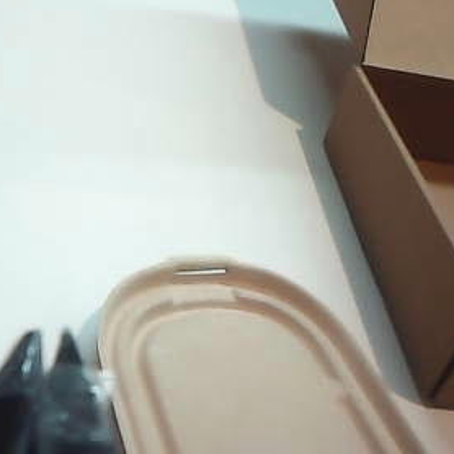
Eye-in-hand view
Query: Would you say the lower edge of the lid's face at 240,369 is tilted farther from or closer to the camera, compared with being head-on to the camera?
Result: closer
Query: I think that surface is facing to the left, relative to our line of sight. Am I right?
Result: no
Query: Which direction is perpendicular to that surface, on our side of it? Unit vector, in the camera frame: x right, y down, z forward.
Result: [0.28, -0.72, -0.64]
